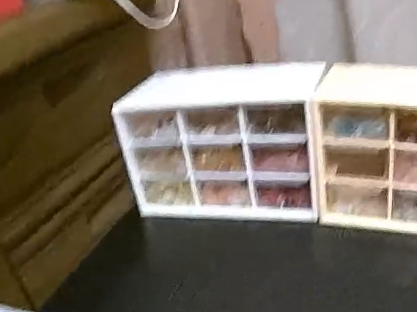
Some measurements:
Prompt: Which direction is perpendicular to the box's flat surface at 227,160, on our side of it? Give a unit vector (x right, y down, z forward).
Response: x=-0.34, y=0.42, z=-0.84

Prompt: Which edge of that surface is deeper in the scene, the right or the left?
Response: left

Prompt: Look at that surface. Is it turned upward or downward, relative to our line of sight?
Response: down

